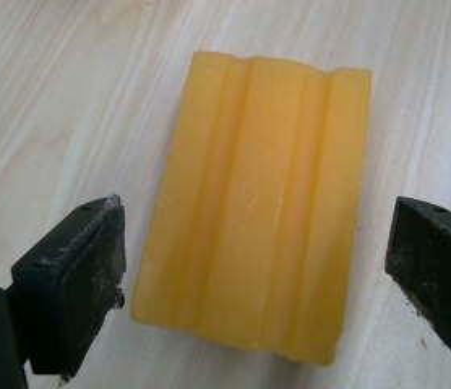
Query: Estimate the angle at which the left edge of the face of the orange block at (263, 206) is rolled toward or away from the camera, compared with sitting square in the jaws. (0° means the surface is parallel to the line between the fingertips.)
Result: away by 5°
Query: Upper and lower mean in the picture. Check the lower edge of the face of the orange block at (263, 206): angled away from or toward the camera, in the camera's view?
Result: toward
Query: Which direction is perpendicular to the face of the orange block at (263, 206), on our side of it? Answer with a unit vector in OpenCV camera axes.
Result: (-0.09, -0.24, -0.97)
